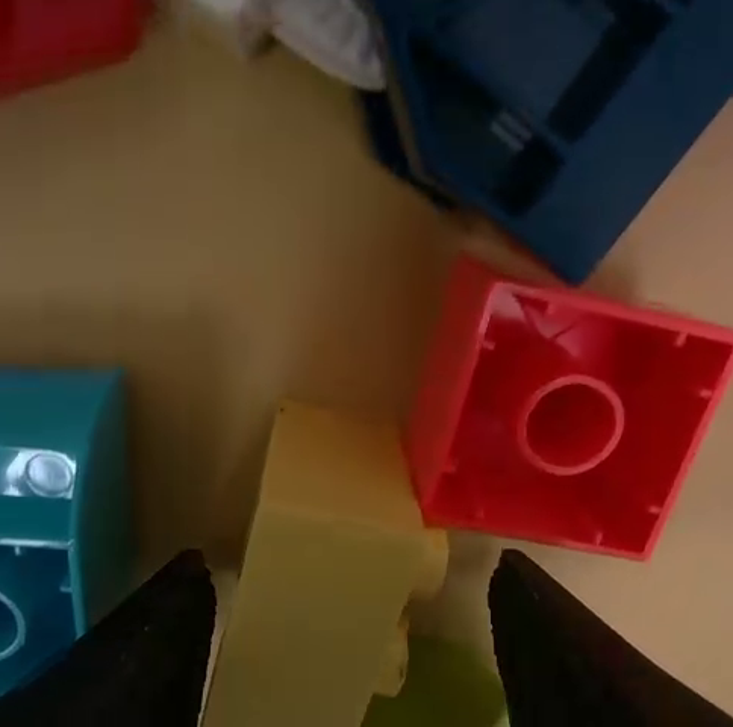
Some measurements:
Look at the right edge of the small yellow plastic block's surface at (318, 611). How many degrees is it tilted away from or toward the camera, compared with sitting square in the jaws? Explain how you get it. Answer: Normal (right, down, forward): (0.07, 0.29, -0.95)
Line between the fingertips: (1.00, -0.01, 0.03)
Result: 2 deg away.
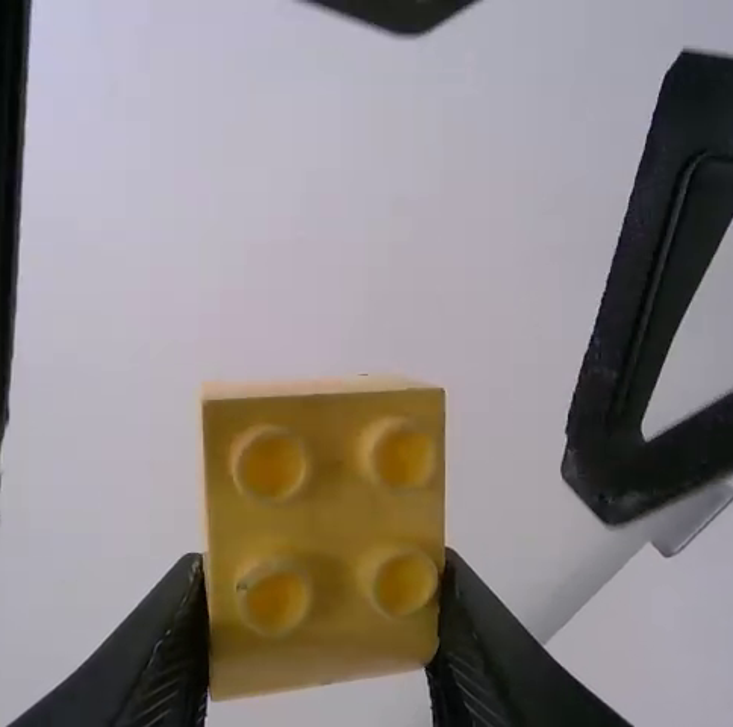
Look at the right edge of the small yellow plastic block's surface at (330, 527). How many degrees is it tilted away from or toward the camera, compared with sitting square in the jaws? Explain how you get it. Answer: Normal (right, down, forward): (0.18, 0.09, -0.98)
Line between the fingertips: (1.00, -0.01, 0.09)
Result: 5 deg away.
